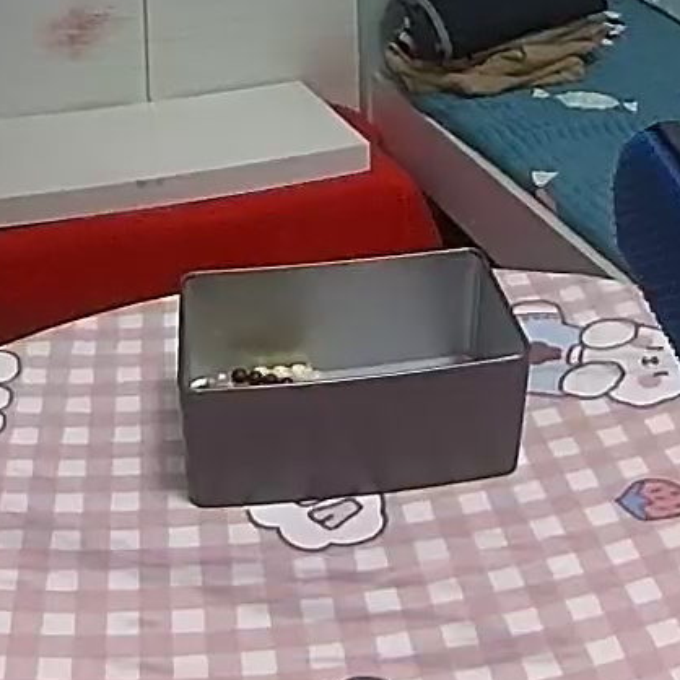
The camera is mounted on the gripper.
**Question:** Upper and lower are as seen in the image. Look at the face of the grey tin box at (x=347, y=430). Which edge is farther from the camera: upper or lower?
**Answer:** the lower edge

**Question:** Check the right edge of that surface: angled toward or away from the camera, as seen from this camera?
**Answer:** away from the camera

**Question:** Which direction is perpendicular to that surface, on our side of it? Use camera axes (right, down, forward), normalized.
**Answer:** (0.14, 0.57, -0.81)

